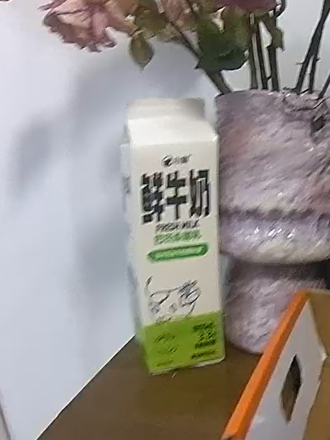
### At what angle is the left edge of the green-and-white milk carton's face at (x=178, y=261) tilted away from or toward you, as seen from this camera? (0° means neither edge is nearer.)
14 deg toward

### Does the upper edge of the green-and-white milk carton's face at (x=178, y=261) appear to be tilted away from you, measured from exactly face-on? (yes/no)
no

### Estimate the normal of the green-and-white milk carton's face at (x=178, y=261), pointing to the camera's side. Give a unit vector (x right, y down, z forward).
(0.21, 0.15, -0.97)

